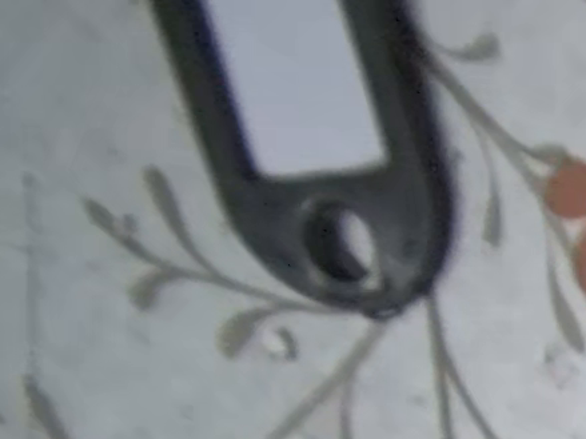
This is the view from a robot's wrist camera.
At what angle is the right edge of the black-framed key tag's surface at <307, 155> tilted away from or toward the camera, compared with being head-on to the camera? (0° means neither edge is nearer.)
45 degrees toward
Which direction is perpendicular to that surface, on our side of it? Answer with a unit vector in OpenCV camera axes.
x=-0.71, y=-0.07, z=-0.70
